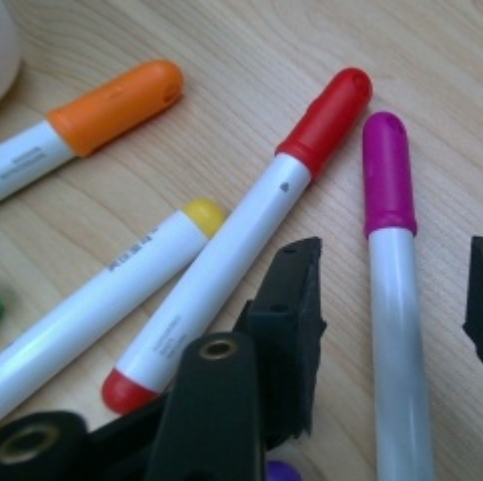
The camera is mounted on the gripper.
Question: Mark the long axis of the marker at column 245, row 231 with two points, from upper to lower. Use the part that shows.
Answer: column 364, row 73 and column 112, row 409

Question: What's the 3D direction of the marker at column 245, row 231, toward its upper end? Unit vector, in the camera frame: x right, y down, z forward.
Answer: [0.57, -0.80, 0.20]

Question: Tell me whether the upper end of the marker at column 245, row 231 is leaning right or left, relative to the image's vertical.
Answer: right

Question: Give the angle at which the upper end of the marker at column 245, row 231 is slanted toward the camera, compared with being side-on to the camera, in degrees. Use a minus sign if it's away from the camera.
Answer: -15

